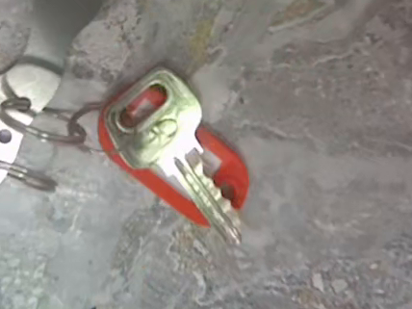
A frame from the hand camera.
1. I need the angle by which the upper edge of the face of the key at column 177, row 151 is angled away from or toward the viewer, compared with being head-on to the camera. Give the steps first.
Normal (right, down, forward): x=0.22, y=0.41, z=-0.89
Result: 24 deg toward
